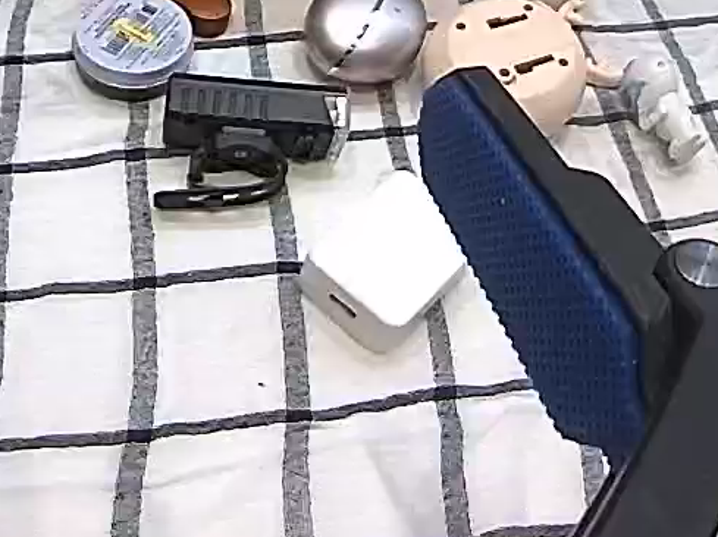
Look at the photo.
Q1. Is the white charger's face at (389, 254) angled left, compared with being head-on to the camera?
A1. No.

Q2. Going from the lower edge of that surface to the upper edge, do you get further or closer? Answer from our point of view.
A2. Further.

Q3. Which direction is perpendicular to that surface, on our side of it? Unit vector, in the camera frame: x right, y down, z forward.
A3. x=0.21, y=-0.47, z=-0.86

